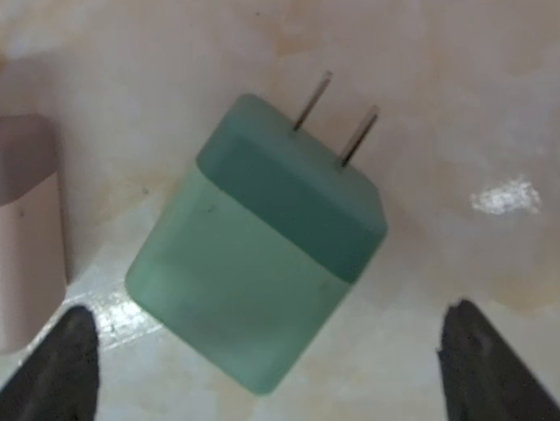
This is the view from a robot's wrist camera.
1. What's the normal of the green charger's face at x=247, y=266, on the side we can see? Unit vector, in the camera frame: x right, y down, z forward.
[-0.06, 0.37, -0.93]
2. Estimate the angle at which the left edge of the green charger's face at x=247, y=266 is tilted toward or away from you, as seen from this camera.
Away from me by 8 degrees
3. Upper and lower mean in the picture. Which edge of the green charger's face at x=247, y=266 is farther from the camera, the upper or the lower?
The lower edge
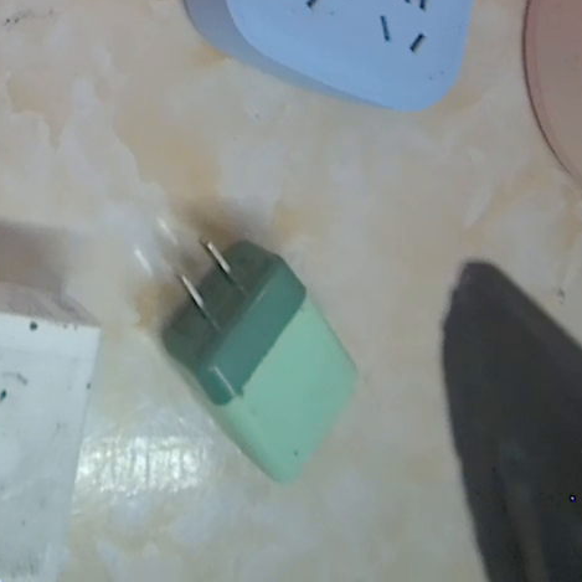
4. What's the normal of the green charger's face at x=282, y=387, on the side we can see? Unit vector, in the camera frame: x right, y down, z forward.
[0.59, 0.27, -0.76]
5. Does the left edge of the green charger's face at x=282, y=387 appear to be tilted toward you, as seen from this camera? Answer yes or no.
Yes
